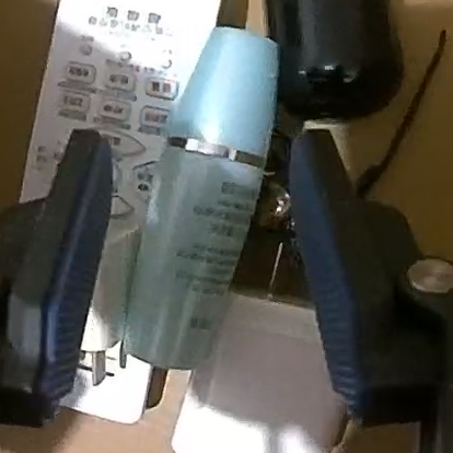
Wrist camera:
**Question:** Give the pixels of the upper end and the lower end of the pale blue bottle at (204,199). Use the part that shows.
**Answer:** (245,26) and (161,370)

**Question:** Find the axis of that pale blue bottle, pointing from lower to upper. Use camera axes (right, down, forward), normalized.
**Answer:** (0.23, -0.97, -0.03)

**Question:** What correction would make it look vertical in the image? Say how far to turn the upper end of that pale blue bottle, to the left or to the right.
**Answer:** Turn it to the left by 14 degrees.

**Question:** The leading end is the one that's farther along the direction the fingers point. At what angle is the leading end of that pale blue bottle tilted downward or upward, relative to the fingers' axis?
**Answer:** Upward by 56 degrees.

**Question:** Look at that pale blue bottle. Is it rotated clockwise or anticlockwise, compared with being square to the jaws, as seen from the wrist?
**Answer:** Clockwise.

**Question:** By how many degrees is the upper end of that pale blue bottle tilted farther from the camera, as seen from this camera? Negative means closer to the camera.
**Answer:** 0

